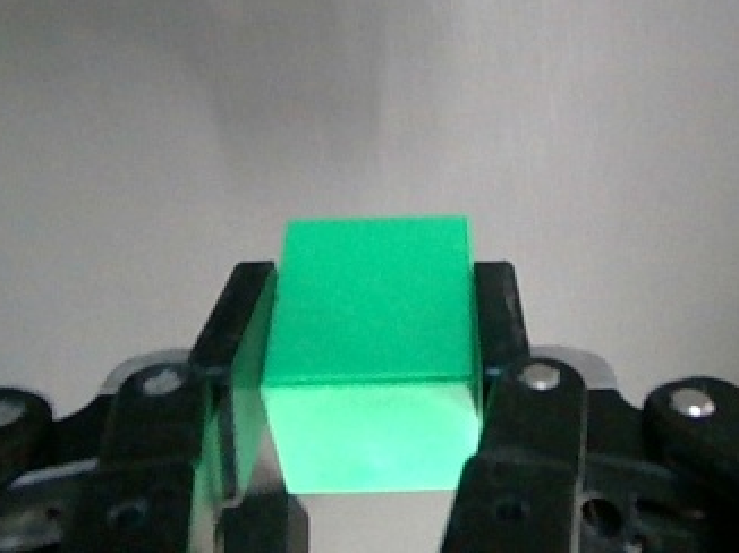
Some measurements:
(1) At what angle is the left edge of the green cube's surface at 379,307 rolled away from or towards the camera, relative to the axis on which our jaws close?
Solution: 0°
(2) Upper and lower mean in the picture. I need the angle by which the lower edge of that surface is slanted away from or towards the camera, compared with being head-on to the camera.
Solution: 38° towards
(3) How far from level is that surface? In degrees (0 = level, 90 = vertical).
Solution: 86°
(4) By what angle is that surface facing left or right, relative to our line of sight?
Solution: 5° left
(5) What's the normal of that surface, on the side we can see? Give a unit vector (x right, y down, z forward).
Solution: x=-0.07, y=-0.64, z=-0.77
